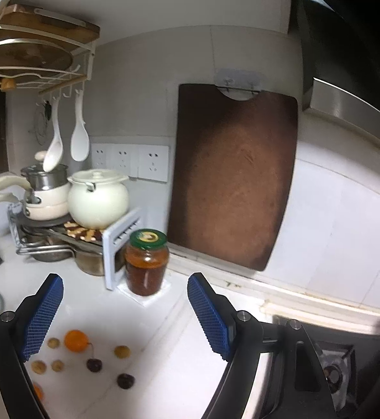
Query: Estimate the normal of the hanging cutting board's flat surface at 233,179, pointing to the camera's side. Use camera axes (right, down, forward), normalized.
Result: [-0.30, 0.26, -0.92]
